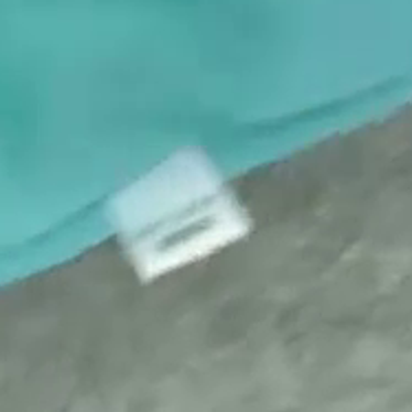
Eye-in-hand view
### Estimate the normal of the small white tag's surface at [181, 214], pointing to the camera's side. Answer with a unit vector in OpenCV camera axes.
[0.25, 0.57, -0.78]

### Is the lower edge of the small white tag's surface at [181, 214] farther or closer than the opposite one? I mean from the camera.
farther

